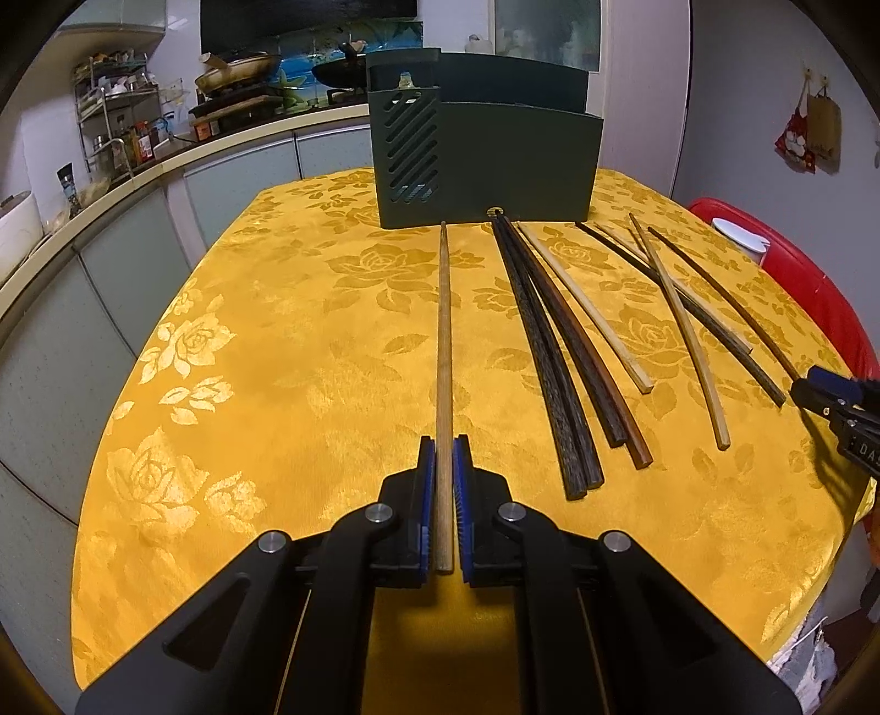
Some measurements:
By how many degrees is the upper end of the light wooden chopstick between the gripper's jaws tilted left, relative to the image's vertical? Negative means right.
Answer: 0
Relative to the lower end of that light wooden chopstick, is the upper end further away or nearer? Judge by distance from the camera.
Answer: Further away.
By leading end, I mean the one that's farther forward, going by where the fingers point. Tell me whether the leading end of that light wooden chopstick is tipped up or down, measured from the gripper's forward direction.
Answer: Up.
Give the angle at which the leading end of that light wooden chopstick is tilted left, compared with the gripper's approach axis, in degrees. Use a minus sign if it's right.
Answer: -1
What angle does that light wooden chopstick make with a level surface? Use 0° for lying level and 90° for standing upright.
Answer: 2 degrees.
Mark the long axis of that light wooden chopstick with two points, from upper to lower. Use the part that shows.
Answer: column 444, row 223 and column 443, row 575
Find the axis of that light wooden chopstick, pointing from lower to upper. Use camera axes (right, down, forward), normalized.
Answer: (0.01, -0.68, 0.73)
